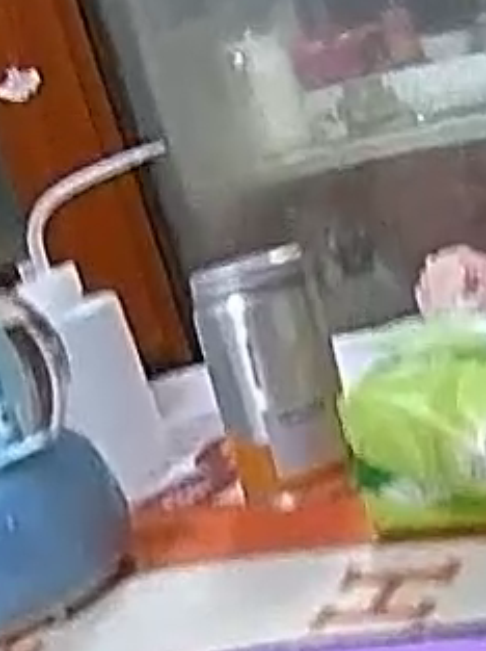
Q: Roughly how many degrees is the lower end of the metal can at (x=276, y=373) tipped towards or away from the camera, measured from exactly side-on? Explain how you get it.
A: Ends: lower (x=301, y=496); upper (x=252, y=251)
Axis, upper to lower (right, down, forward): (0.22, 0.97, 0.06)
Result: 6 degrees away.
